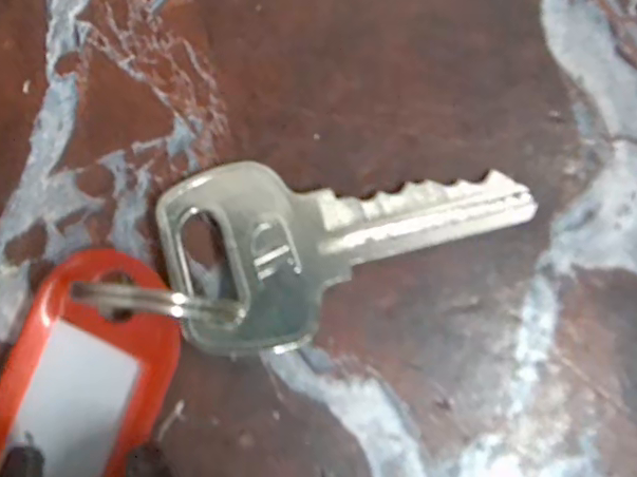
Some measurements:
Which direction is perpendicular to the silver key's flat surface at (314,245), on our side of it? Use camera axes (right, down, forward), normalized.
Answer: (0.25, -0.04, -0.97)
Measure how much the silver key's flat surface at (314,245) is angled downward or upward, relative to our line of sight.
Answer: Upward by 2 degrees
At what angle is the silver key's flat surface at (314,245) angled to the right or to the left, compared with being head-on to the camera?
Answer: To the right by 14 degrees
